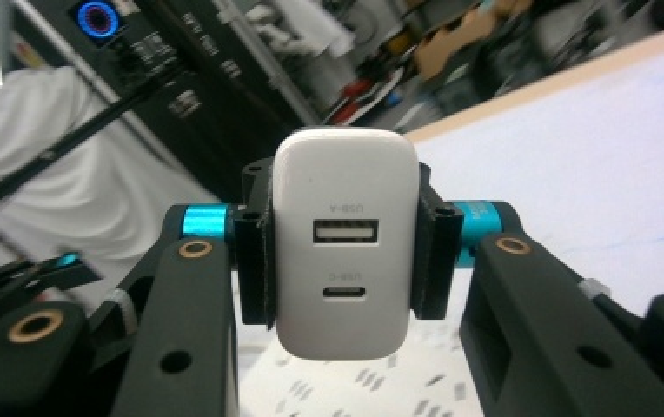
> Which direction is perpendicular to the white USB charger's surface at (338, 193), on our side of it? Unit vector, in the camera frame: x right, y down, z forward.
[0.08, 0.20, -0.98]
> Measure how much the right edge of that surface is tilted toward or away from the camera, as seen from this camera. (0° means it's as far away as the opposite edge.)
5° away
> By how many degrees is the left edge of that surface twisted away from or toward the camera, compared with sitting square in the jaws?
0°
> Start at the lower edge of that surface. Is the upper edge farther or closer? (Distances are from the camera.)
closer
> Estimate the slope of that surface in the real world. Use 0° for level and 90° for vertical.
79°
